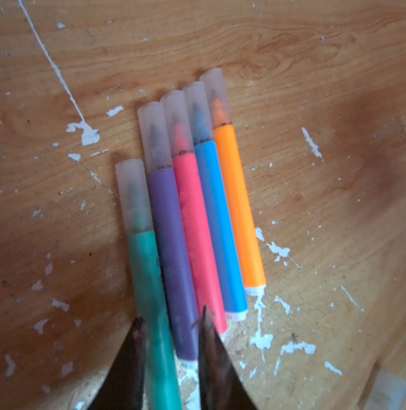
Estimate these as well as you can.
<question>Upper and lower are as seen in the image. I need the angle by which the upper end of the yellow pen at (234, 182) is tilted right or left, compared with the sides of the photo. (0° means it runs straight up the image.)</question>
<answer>12 deg left</answer>
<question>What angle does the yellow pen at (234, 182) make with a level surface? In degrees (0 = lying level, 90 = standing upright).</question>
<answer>0 deg</answer>
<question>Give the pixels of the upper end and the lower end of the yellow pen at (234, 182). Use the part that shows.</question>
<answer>(211, 69) and (258, 295)</answer>
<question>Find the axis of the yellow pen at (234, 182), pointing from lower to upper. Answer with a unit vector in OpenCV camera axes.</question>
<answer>[-0.20, -0.98, 0.02]</answer>
